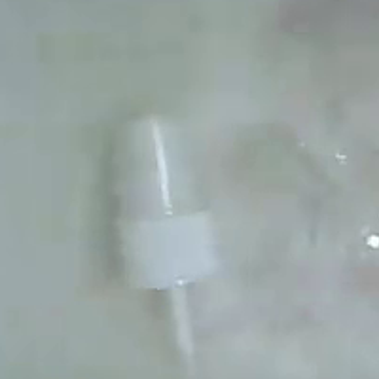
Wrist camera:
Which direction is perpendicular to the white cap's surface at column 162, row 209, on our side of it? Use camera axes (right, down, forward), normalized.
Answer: (-0.24, 0.02, -0.97)
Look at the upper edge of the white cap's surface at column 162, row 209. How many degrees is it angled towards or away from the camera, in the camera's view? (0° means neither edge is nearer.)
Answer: 3° towards
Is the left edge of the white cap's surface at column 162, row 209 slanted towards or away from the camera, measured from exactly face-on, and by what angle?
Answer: 16° away
